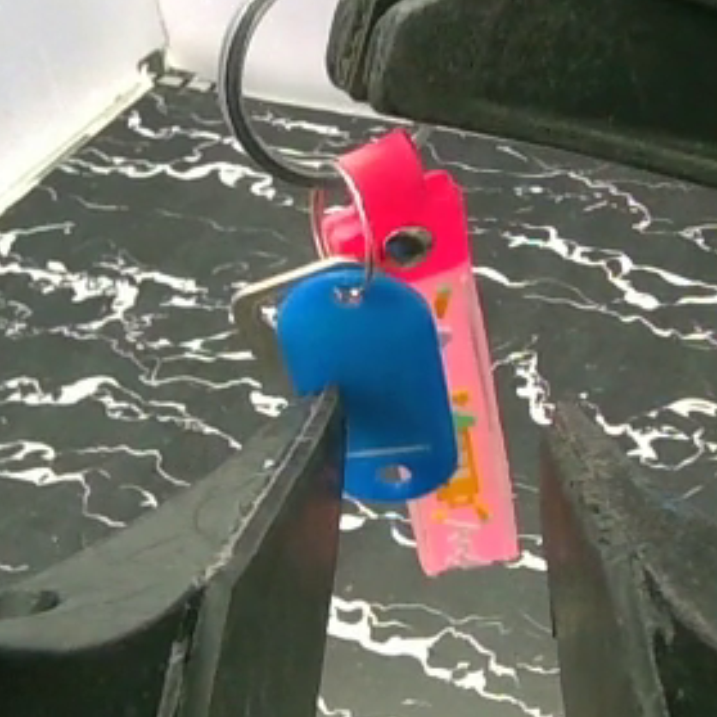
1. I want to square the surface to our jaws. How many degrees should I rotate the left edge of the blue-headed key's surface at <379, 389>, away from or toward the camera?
turn it toward the camera by 6°
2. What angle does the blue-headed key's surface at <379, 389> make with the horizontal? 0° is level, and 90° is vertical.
75°
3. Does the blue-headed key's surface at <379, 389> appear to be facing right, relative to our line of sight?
no
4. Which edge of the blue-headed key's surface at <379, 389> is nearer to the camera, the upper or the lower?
upper
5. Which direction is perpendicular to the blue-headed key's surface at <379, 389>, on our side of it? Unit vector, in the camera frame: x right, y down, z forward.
x=-0.19, y=0.49, z=-0.85
